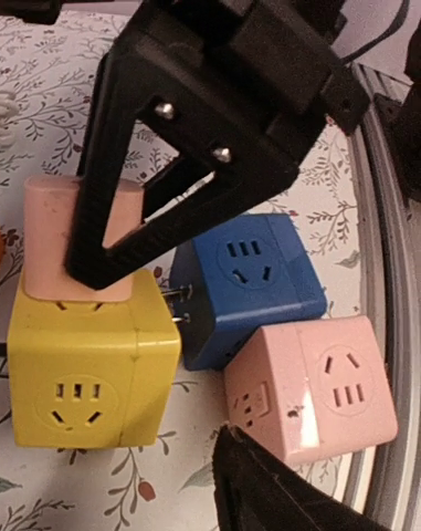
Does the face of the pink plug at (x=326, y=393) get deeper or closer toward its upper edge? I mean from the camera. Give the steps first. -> Normal (right, down, forward): (0.22, -0.56, -0.80)
Result: Deeper.
